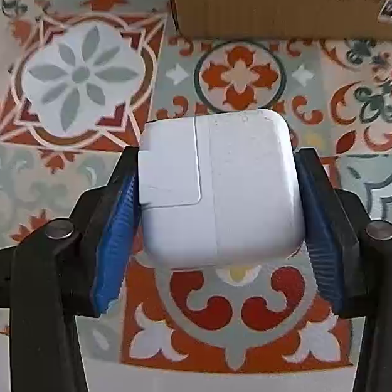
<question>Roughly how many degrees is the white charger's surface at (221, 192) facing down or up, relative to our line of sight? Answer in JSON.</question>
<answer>{"direction": "up", "degrees": 15}</answer>
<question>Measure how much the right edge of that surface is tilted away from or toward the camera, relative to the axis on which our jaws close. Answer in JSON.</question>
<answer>{"direction": "toward", "degrees": 4}</answer>
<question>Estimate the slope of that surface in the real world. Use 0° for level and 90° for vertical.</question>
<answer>6°</answer>
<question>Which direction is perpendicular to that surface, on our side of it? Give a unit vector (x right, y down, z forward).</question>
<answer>[-0.11, -0.24, -0.96]</answer>
